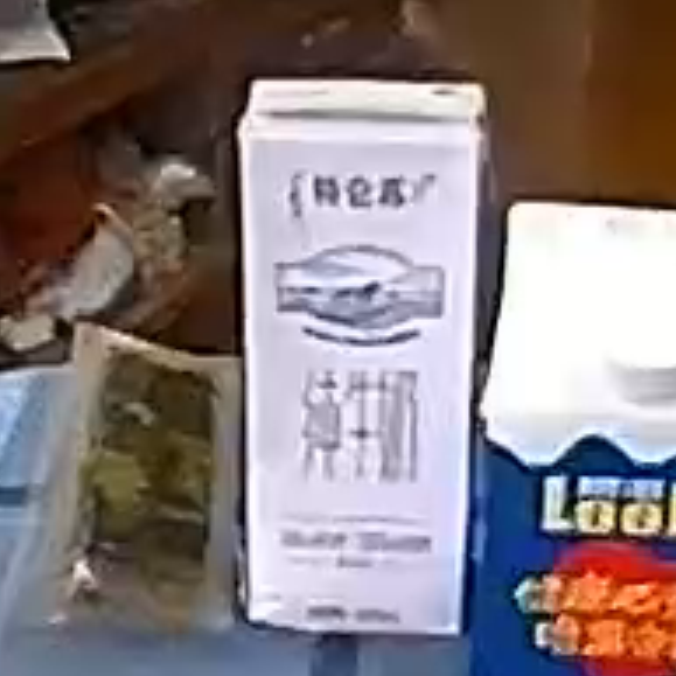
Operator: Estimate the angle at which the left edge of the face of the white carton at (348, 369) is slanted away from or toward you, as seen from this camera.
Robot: Away by 5 degrees
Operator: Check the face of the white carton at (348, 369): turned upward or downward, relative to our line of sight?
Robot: Down
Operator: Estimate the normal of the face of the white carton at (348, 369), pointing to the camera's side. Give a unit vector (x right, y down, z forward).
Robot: x=-0.08, y=0.40, z=-0.91
